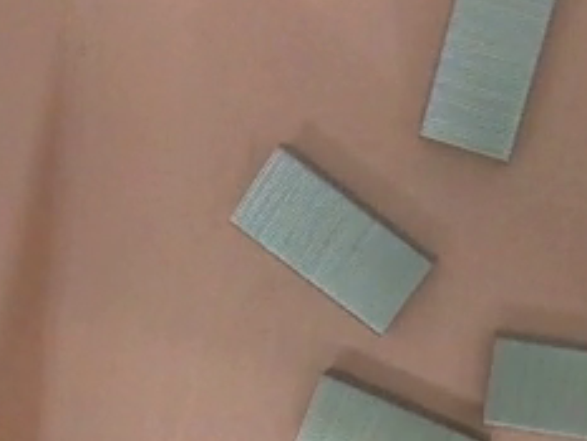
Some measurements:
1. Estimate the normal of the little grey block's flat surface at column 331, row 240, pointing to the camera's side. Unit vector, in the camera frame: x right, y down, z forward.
[-0.22, 0.03, -0.98]
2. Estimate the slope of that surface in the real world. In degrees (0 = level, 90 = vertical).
1°
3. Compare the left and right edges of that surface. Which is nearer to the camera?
right
